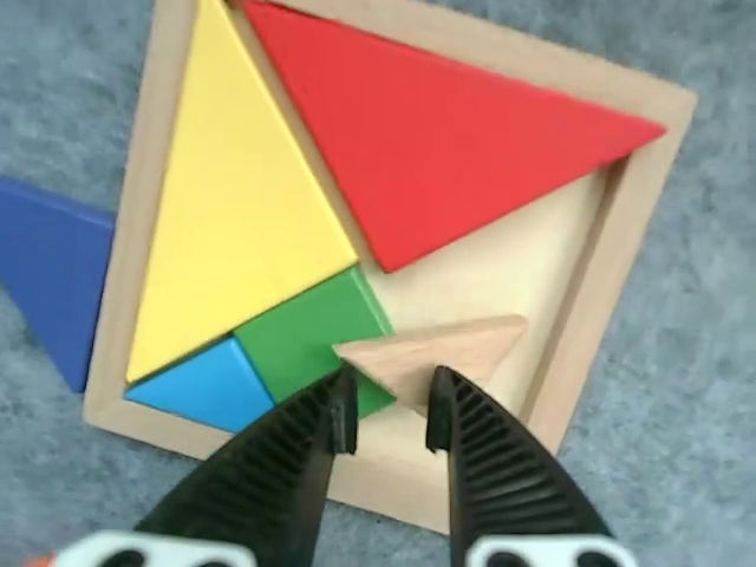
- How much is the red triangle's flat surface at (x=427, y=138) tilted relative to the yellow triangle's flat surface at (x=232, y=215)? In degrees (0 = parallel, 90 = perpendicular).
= 1 degree
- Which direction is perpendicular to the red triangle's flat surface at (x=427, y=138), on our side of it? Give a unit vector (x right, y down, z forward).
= [-0.11, 0.21, -0.97]
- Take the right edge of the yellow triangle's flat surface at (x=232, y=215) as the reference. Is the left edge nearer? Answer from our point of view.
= no
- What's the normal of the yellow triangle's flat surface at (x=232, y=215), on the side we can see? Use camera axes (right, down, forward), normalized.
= [-0.11, 0.20, -0.97]
